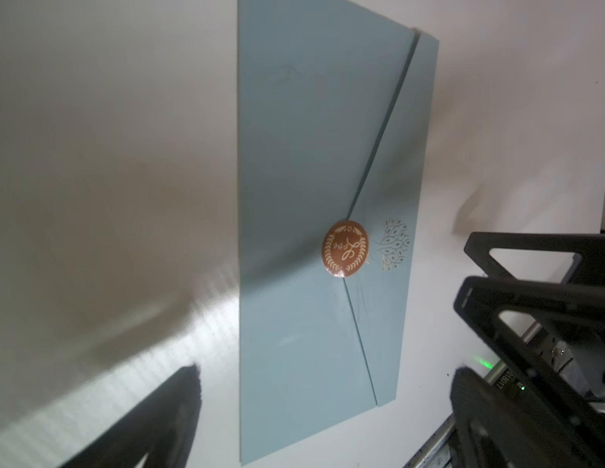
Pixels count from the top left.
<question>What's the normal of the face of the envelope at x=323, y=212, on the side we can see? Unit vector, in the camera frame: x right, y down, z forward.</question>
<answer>x=0.41, y=0.22, z=-0.89</answer>
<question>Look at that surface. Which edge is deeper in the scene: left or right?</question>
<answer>right</answer>
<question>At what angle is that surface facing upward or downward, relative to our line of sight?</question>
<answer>down by 10 degrees</answer>
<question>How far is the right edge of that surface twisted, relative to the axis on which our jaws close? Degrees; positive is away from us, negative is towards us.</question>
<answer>29</answer>
